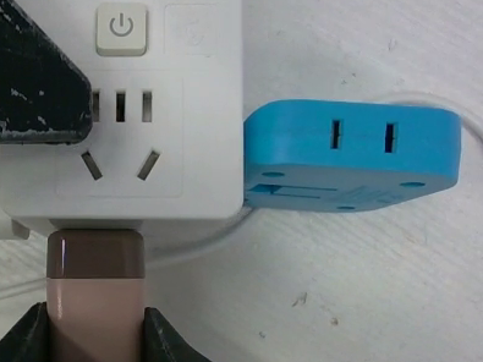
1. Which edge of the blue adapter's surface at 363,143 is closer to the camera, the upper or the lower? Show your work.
Normal (right, down, forward): [0.13, -0.10, -0.99]
Result: lower
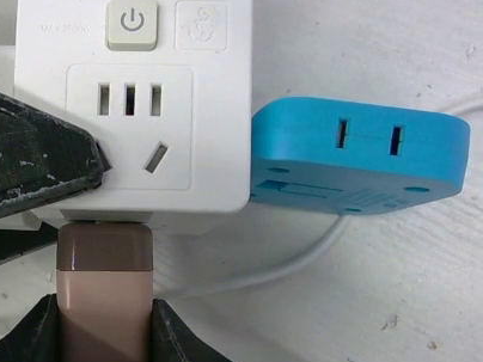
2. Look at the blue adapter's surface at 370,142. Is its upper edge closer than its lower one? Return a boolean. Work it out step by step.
Normal (right, down, forward): [0.22, -0.13, -0.97]
Result: false
